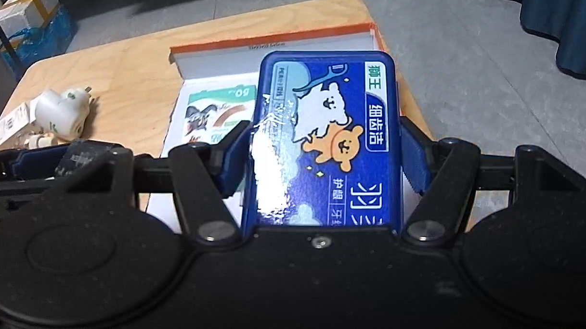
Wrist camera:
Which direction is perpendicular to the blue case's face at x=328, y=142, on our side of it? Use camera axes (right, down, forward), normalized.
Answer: (-0.12, -0.28, -0.95)
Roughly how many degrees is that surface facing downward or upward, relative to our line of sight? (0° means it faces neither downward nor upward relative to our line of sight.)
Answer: 20° up
